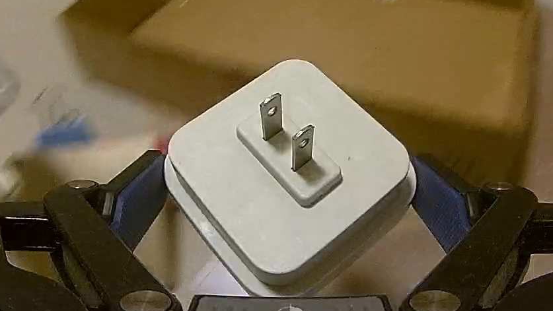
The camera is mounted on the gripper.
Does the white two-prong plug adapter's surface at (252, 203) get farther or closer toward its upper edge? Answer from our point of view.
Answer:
Farther
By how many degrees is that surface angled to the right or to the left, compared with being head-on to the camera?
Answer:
Left by 8 deg
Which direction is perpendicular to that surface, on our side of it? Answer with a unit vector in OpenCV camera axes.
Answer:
(-0.09, -0.48, -0.87)
